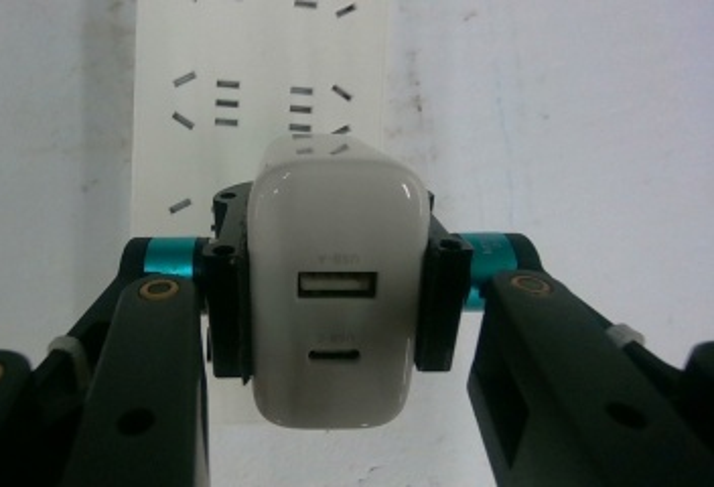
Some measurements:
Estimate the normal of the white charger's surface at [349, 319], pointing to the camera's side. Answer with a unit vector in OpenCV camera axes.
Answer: [0.21, 0.29, -0.93]
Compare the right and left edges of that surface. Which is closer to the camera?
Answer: The left edge.
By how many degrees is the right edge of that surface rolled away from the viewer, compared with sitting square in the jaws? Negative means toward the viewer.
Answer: 3
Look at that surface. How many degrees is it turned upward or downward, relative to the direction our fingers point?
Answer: Upward by 1 degree.
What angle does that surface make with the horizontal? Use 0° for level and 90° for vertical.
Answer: 14 degrees.
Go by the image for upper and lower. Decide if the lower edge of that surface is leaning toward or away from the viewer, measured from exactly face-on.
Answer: Away from the viewer.
